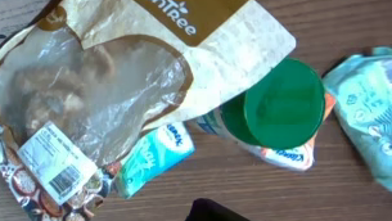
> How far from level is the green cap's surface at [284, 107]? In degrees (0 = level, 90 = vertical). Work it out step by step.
Normal (right, down, forward): [0.55, 0.12, -0.83]
Up: [0.59, 0.11, -0.80]
Result: 2°
